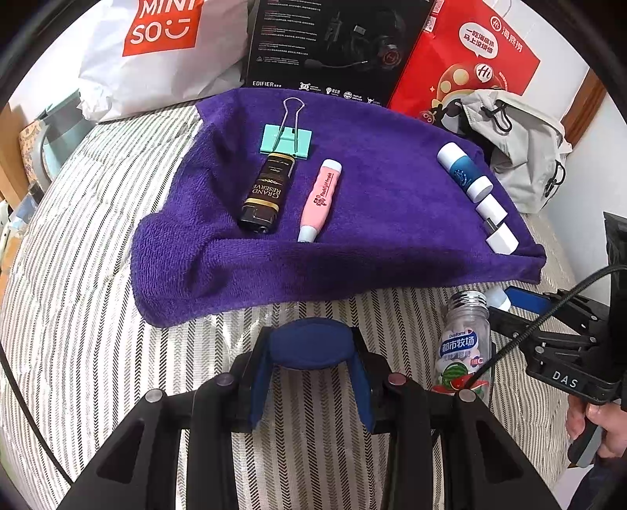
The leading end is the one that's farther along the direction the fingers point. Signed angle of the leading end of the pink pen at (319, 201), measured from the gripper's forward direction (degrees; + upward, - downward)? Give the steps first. Ends: upper (334, 160); lower (304, 243)
Axis, lower to upper (right, down, forward): (0.25, -0.81, 0.53)
Fingers: (-0.03, -0.20, 0.98)
Result: 46
